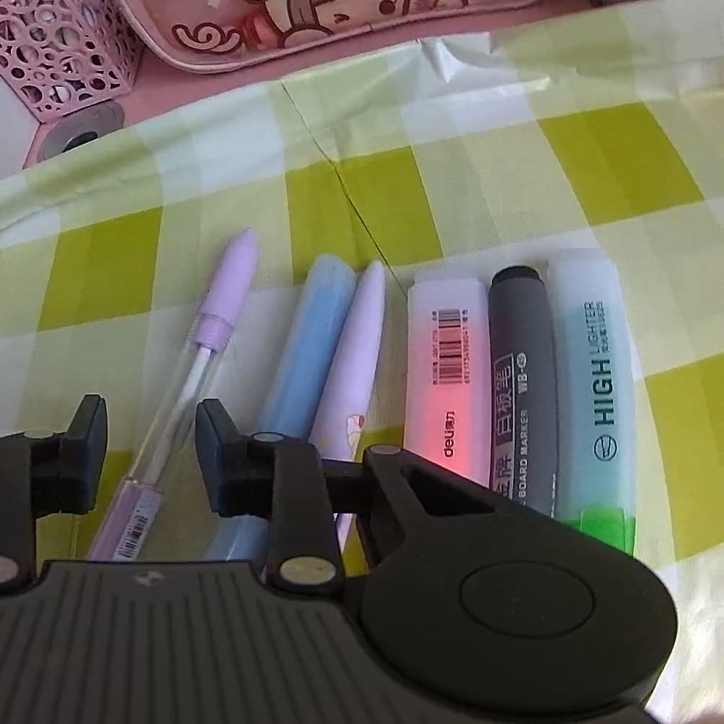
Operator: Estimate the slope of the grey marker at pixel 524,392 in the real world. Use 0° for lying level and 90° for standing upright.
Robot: 1°
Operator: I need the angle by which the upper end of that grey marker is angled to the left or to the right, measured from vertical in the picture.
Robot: 1° left
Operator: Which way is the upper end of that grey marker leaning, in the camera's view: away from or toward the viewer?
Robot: away
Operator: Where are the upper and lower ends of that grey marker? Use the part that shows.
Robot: 516,265 and 519,519
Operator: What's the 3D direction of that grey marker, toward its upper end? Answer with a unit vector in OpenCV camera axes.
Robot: (0.09, -0.91, 0.40)
